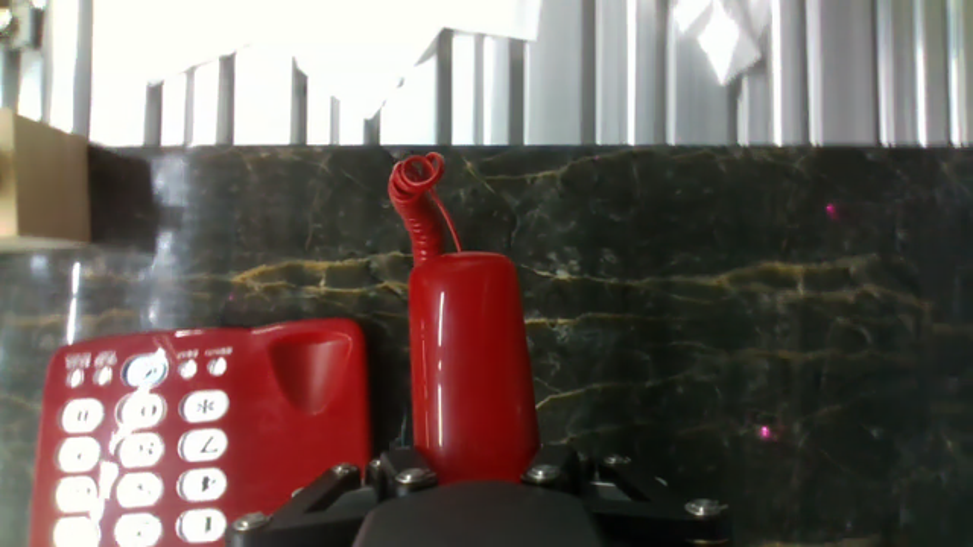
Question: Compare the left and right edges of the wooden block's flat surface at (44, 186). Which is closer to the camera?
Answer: left

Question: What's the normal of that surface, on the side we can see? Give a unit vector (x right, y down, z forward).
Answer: x=1.00, y=-0.04, z=0.00

